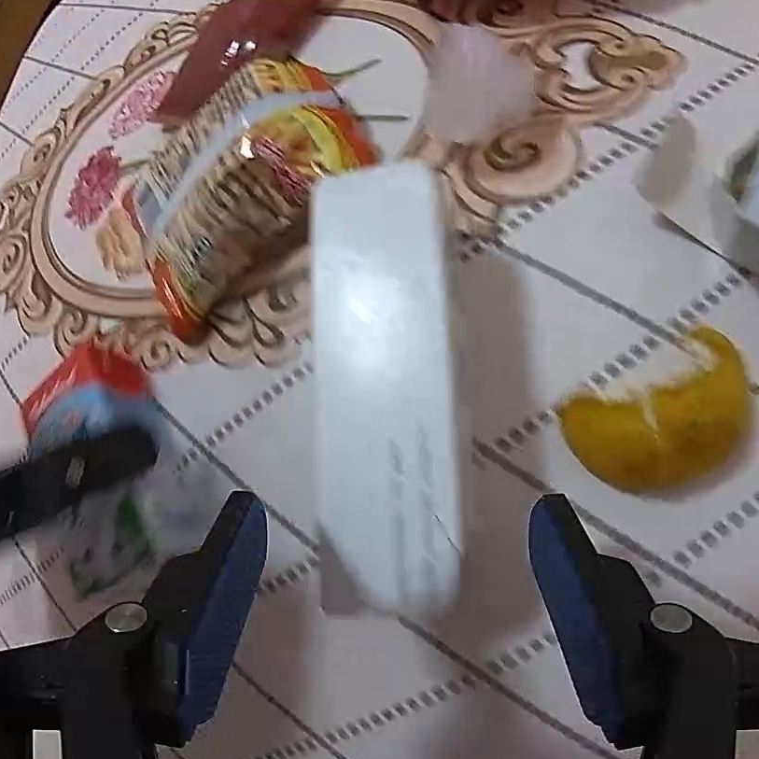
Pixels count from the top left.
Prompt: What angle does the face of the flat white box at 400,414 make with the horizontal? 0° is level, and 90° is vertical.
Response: 5°

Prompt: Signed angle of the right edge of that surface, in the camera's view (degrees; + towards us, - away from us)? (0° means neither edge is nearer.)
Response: 15

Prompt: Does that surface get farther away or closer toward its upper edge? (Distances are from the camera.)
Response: farther away

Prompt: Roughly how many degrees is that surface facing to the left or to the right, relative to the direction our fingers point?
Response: left by 18°

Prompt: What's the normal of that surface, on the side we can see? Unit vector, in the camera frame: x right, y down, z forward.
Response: x=-0.29, y=-0.21, z=-0.93

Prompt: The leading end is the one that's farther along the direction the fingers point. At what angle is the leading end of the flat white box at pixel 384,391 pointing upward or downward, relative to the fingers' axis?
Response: up by 60°

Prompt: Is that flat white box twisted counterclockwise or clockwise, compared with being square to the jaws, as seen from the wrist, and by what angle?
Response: CCW by 3°

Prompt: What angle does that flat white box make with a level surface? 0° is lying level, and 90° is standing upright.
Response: 1°

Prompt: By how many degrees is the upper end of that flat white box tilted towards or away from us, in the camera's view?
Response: away by 14°

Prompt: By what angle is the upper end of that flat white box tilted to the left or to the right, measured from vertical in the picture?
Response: left by 3°

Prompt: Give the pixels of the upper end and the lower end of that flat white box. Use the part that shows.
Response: 374,162 and 395,620

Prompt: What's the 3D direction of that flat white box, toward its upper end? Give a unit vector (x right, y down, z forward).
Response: x=-0.04, y=-0.97, z=0.23

